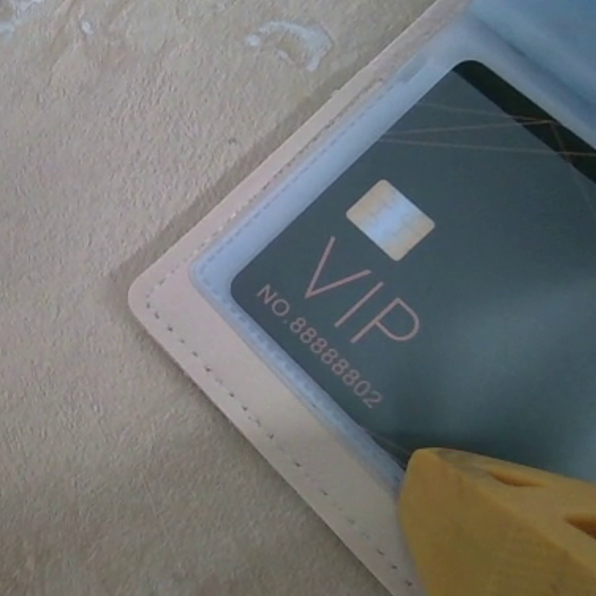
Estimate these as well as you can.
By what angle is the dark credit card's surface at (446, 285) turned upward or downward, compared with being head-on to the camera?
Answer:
Up by 7°
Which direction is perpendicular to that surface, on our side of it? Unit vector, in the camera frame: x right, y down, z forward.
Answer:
x=0.05, y=-0.10, z=-0.99
